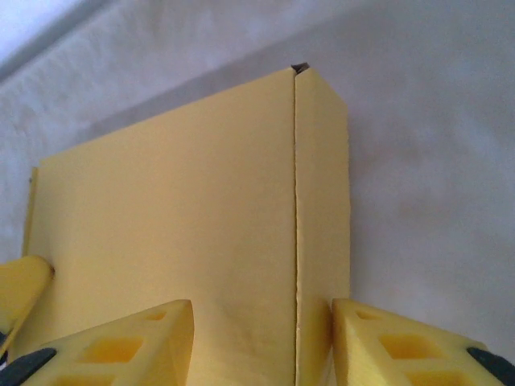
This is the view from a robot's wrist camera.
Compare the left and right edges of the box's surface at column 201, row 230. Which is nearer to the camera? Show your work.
Normal (right, down, forward): (-0.60, -0.16, -0.79)
Result: right
